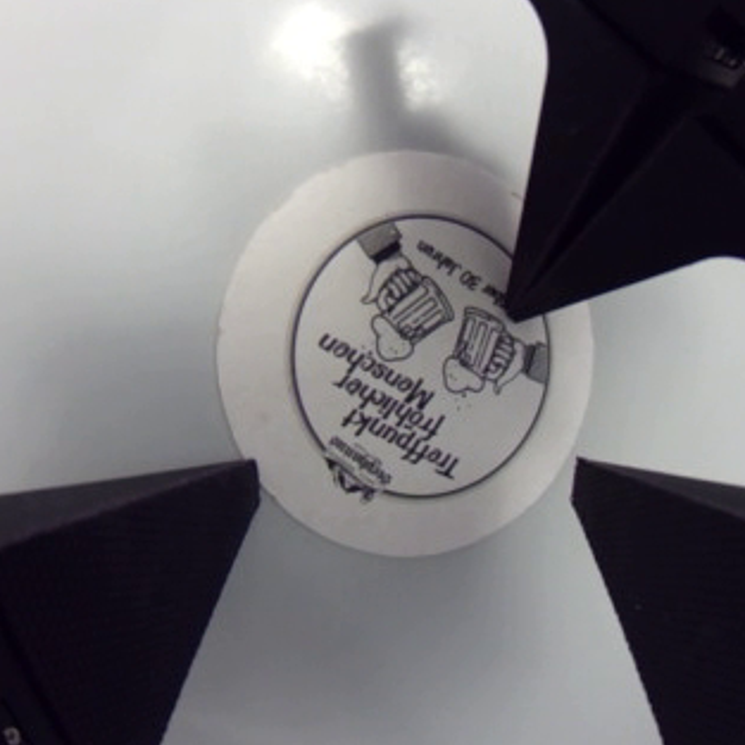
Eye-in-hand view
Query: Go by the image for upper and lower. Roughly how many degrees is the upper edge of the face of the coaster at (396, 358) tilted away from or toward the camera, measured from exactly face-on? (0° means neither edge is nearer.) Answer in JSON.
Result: {"direction": "toward", "degrees": 1}
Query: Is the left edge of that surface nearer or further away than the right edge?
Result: nearer
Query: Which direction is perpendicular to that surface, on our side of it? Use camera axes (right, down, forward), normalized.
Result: x=0.30, y=0.04, z=-0.95
